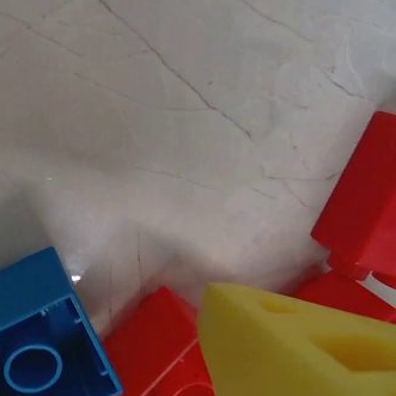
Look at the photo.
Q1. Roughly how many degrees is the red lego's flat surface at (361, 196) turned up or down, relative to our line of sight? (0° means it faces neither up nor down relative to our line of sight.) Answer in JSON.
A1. {"direction": "up", "degrees": 13}

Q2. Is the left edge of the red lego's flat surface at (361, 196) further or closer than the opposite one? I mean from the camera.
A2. Further.

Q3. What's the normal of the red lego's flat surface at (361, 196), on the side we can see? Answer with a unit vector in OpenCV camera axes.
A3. [-0.74, -0.19, -0.65]

